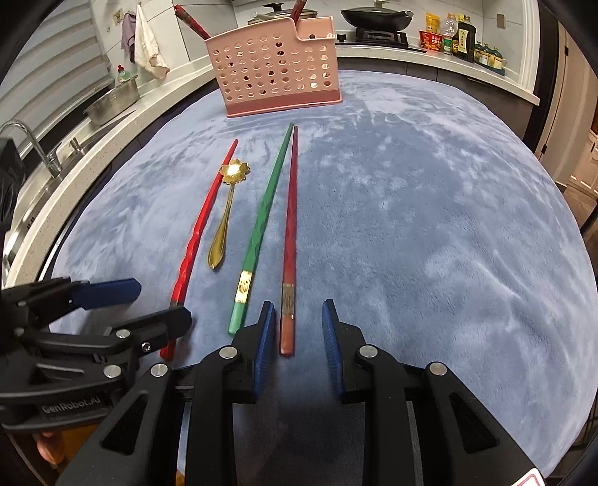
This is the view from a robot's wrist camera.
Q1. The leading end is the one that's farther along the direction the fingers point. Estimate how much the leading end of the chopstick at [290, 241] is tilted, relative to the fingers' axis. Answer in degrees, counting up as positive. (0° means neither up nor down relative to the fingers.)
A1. 40

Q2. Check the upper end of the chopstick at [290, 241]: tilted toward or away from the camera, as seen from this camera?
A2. away

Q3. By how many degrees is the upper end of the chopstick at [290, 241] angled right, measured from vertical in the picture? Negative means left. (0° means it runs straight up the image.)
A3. 2

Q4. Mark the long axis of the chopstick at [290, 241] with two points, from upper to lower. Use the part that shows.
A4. [295, 125] and [287, 356]

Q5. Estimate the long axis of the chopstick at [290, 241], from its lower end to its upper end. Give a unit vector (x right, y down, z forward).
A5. x=0.01, y=-0.80, z=0.60

